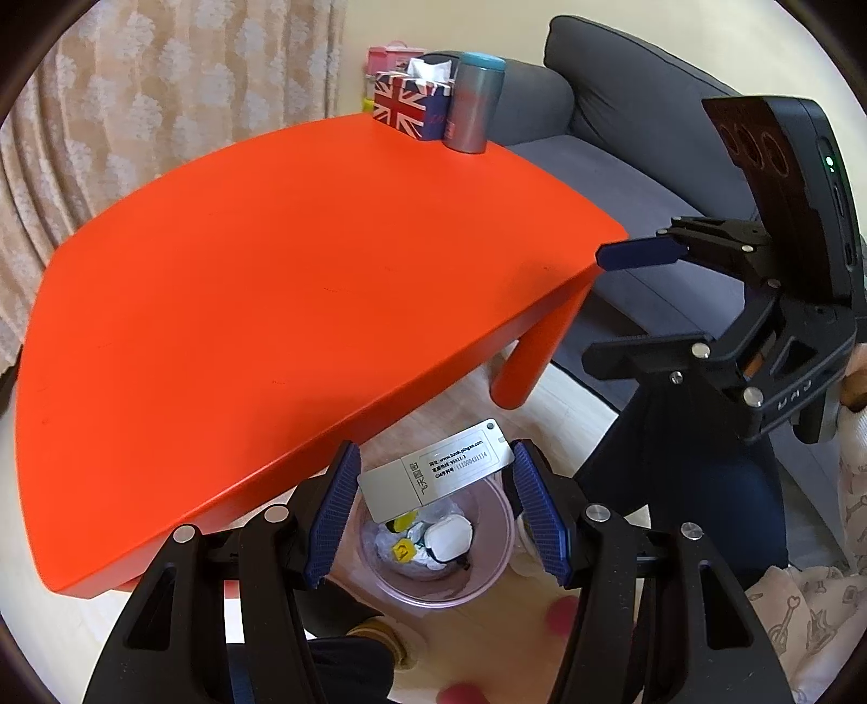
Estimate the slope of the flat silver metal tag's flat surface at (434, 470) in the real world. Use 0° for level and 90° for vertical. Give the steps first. Normal (right, down, forward): [0.10, -0.47, -0.88]
Up: [0.14, -0.57, -0.81]
Result: 7 deg
